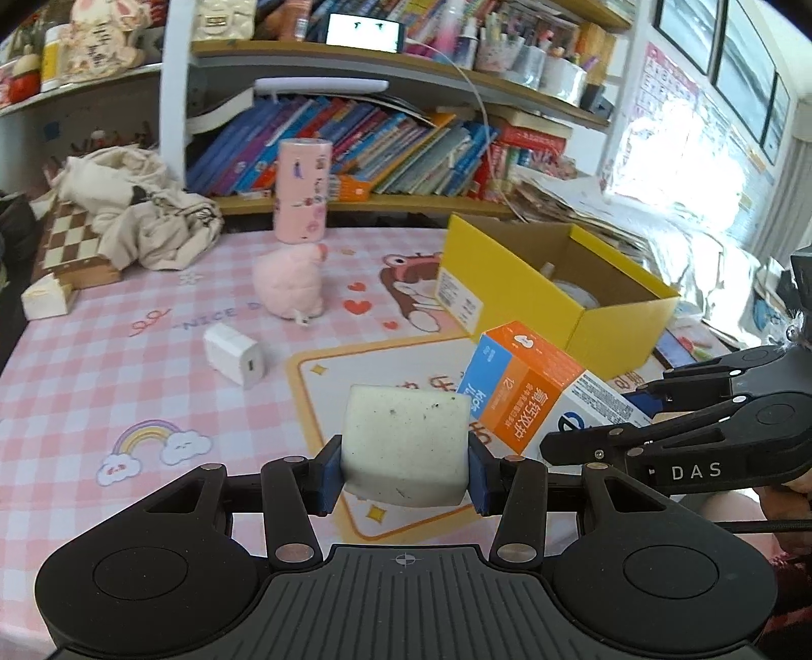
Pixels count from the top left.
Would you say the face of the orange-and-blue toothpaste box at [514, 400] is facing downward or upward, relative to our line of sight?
down
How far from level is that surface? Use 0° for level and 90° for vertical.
82 degrees
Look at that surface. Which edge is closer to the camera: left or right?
right
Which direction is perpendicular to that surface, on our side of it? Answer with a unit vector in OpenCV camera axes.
x=-0.71, y=0.15, z=-0.69
